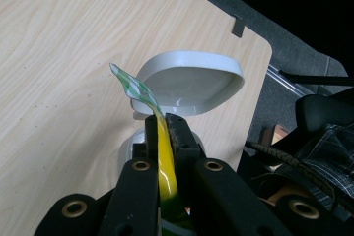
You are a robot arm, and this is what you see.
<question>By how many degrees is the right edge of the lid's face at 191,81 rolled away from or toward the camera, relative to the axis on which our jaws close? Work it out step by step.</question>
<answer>Normal (right, down, forward): [0.09, 0.94, -0.34]
Line between the fingertips: [0.99, 0.00, 0.15]
Result: 2° away</answer>
